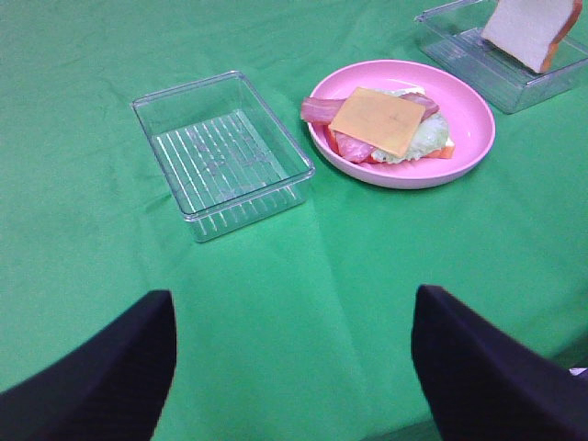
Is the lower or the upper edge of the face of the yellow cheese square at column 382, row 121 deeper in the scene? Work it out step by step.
Normal (right, down, forward): [-0.04, -0.45, -0.89]
Result: the upper edge
